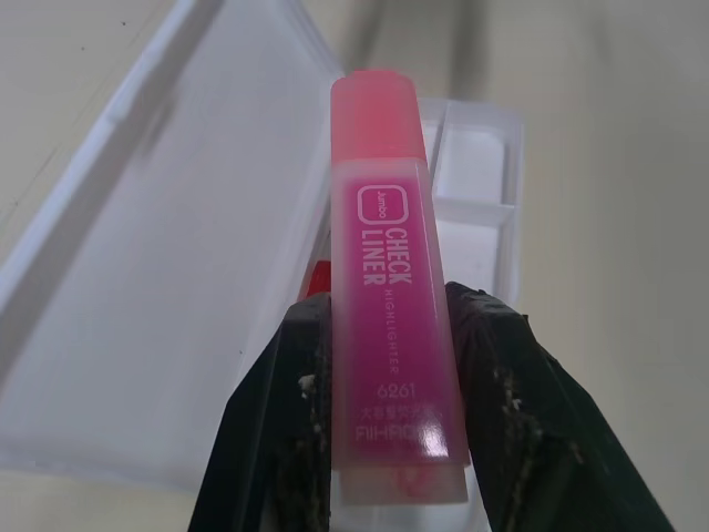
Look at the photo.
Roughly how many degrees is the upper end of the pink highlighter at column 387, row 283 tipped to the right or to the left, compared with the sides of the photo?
to the left by 2°
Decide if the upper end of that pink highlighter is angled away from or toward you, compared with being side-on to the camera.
away from me
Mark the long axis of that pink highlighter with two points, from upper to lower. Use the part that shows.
column 380, row 69 and column 394, row 506
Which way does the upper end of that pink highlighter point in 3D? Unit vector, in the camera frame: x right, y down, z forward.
(0.01, -0.86, 0.51)
